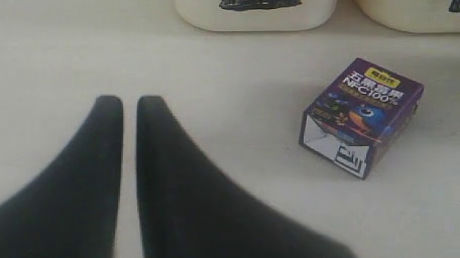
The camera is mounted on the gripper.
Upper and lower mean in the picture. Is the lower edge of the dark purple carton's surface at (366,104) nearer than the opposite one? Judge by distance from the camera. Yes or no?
Yes.
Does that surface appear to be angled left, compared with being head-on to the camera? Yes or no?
No.
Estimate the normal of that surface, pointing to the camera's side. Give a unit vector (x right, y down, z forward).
x=0.08, y=-0.71, z=-0.70
